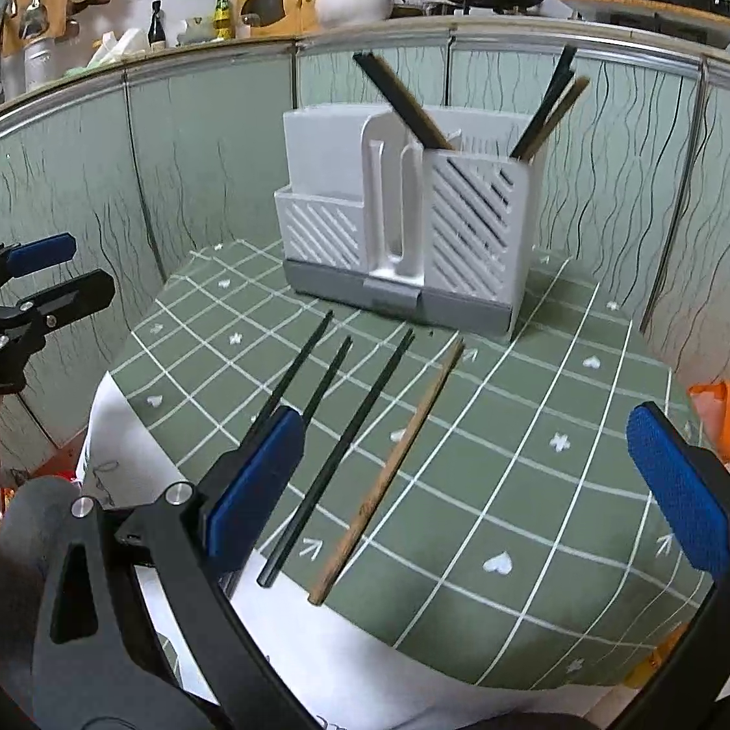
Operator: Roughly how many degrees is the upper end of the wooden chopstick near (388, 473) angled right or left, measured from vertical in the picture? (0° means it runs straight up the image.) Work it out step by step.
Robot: Ends: upper (463, 338); lower (312, 604)
Result: right by 30 degrees
